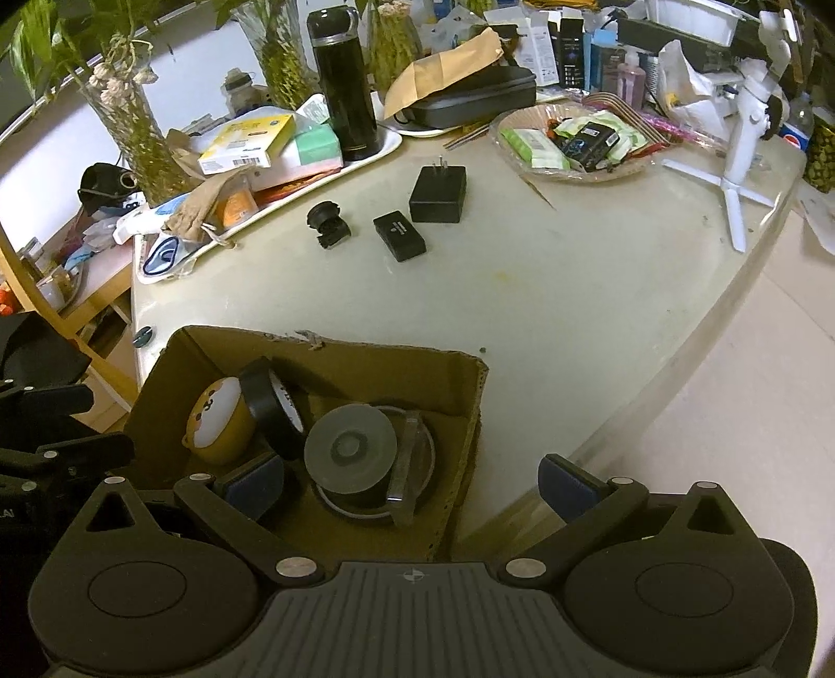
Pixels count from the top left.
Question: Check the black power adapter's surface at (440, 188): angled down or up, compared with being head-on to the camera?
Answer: Up.

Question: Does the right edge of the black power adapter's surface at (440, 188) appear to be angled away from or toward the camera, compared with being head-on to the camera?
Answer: Toward the camera.

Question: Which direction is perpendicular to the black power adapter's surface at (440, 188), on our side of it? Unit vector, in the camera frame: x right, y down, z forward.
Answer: [-0.14, -0.59, -0.80]

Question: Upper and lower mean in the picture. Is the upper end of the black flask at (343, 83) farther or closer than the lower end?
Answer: Closer.

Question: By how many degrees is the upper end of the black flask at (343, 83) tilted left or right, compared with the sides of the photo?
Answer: 14° left.

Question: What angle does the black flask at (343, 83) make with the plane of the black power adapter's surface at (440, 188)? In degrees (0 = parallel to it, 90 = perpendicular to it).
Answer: 88°.

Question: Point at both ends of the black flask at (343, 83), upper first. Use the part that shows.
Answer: (324, 8) and (361, 159)

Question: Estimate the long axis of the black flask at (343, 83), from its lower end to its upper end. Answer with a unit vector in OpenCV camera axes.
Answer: [-0.13, -0.61, -0.78]

